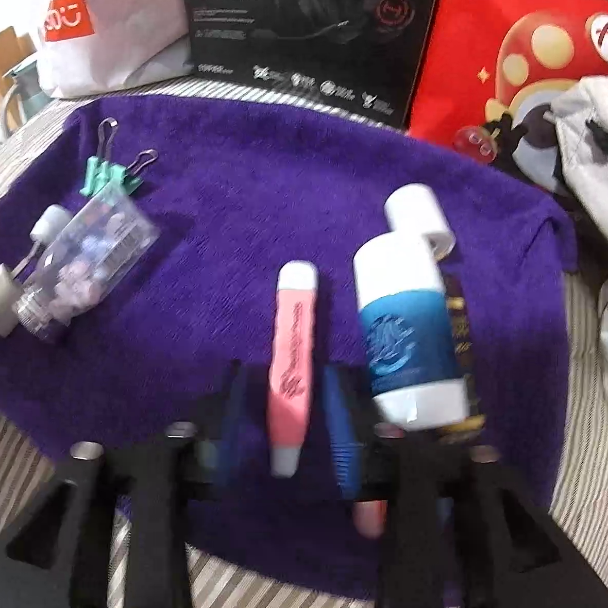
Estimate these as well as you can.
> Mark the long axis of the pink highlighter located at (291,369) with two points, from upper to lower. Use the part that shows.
(297,260) and (284,477)
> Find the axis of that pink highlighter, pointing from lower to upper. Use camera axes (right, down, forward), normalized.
x=0.04, y=-0.92, z=0.39
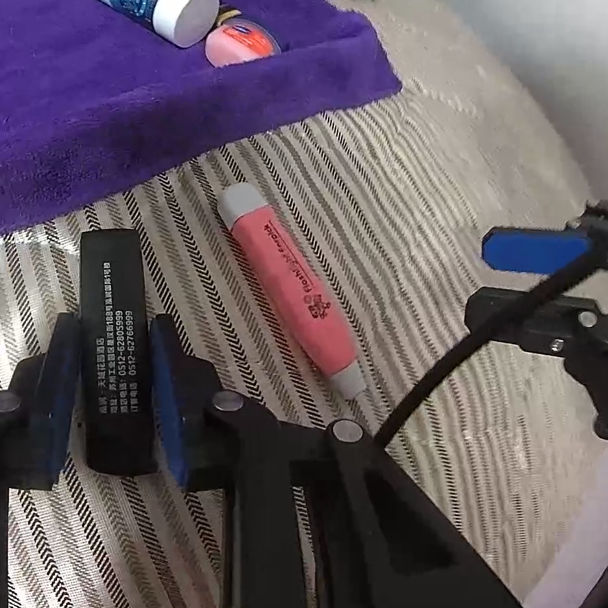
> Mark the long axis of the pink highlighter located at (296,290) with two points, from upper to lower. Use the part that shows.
(227,187) and (357,396)
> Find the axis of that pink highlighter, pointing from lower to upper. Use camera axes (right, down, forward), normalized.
x=-0.54, y=-0.84, z=0.04
